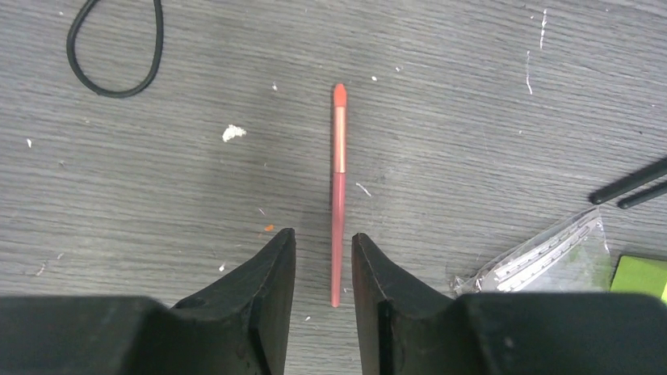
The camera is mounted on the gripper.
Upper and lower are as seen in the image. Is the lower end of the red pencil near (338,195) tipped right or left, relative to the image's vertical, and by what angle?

1 deg left

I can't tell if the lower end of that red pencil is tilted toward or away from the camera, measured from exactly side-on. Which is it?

Away

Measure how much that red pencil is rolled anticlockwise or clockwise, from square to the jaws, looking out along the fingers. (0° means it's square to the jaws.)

1 deg clockwise

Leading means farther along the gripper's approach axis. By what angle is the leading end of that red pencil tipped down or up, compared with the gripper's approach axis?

50 deg up

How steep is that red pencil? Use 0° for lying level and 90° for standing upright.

0 deg

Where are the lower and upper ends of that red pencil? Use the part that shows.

(336,306) and (341,84)

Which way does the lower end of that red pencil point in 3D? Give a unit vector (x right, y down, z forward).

(-0.02, 0.99, 0.15)

